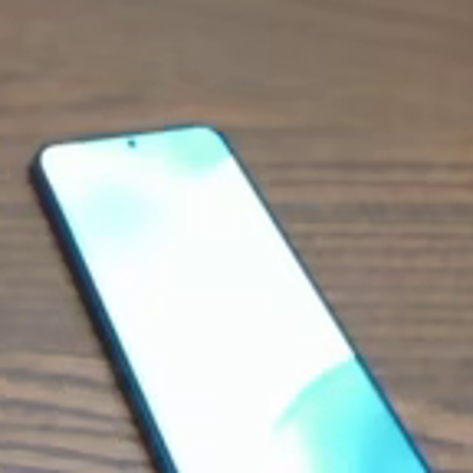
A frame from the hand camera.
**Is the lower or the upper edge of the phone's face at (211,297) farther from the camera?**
The upper edge

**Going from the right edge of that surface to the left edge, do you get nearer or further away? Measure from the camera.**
Nearer

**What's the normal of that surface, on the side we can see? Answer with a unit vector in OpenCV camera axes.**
[0.31, -0.63, -0.71]

